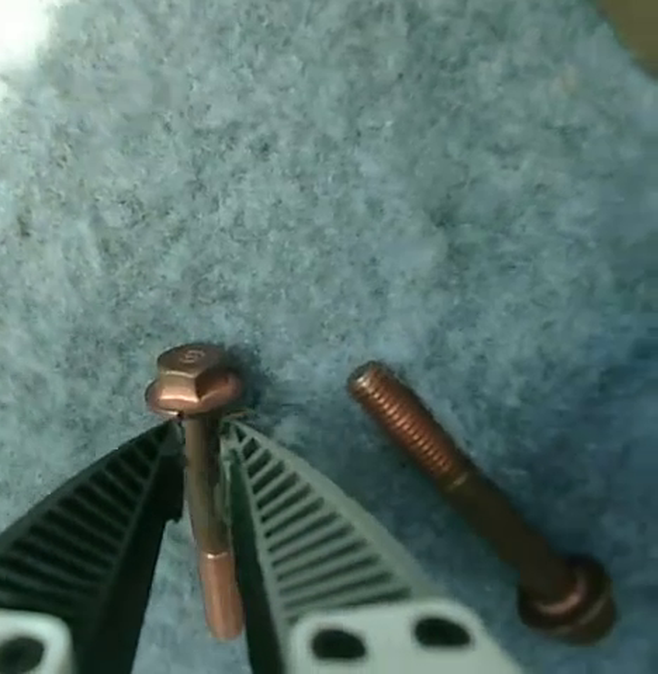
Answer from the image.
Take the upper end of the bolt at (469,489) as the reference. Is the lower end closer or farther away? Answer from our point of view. farther away
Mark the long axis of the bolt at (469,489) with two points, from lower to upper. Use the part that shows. (600,638) and (359,366)
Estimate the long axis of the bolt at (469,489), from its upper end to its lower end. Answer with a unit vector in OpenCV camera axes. x=0.65, y=0.74, z=0.19
